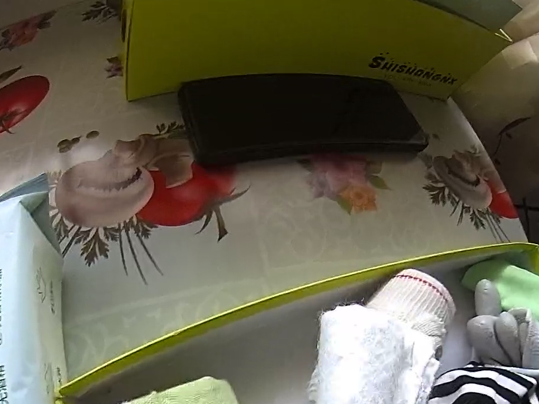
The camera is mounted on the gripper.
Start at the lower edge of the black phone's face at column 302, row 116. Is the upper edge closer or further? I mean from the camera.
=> Further
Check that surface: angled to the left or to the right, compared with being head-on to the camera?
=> Right
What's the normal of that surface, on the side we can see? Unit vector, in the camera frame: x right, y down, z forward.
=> (0.23, -0.53, -0.82)
